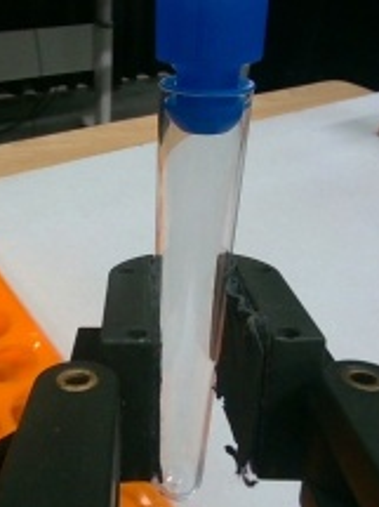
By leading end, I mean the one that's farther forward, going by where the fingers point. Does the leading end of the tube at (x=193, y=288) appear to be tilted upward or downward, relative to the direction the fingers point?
down
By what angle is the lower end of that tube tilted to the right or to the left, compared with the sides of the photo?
left by 3°
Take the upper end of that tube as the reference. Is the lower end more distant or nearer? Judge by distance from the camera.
more distant
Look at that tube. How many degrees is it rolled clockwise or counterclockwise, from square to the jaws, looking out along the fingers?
0°
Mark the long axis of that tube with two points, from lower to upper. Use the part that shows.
(x=180, y=499) and (x=205, y=77)
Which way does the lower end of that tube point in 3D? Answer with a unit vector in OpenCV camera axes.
(-0.04, 0.87, 0.50)
